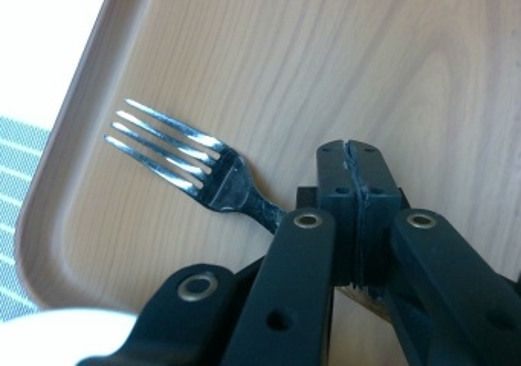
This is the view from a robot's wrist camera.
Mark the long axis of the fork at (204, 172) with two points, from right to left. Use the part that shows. (281, 221) and (114, 113)
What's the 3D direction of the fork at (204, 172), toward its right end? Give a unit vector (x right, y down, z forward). (0.75, 0.47, -0.46)
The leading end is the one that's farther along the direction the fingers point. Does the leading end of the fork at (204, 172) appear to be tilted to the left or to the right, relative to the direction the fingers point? To the left
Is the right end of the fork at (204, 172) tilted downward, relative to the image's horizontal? Yes
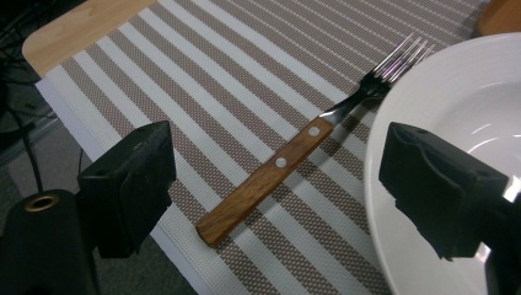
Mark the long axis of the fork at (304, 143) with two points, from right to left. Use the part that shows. (424, 37) and (200, 236)
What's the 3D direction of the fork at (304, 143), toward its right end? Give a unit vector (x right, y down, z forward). (0.74, -0.62, 0.28)
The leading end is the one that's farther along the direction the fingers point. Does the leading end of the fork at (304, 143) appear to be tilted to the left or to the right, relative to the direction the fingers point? To the right
